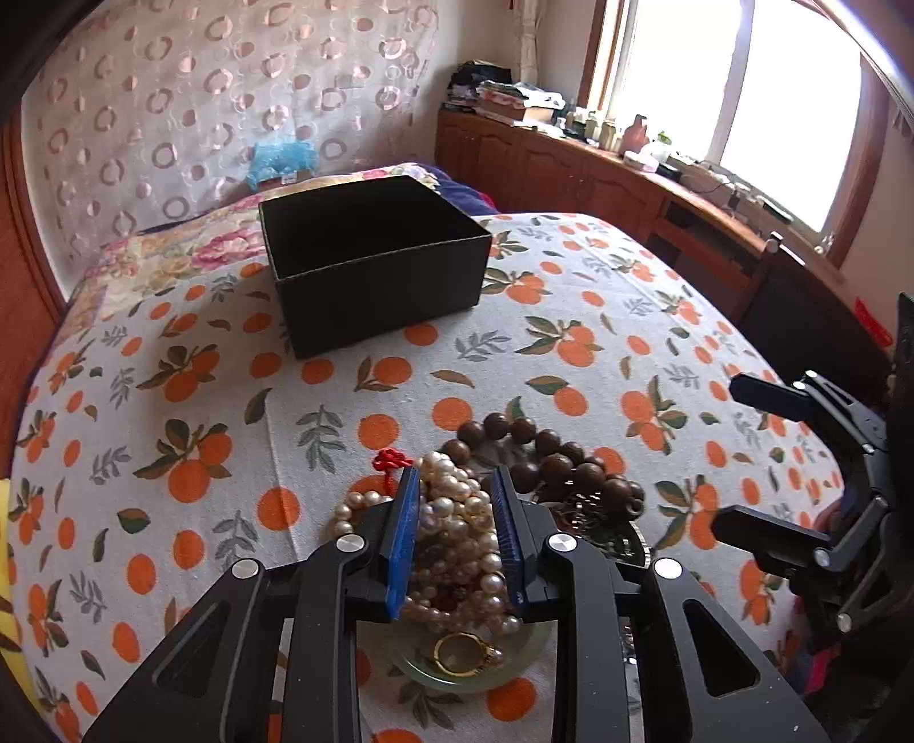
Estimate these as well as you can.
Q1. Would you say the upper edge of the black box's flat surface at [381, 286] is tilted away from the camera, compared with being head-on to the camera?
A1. no

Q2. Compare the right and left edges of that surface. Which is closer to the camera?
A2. the left edge

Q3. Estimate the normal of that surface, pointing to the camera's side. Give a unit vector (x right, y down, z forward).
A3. [0.51, 0.70, -0.51]

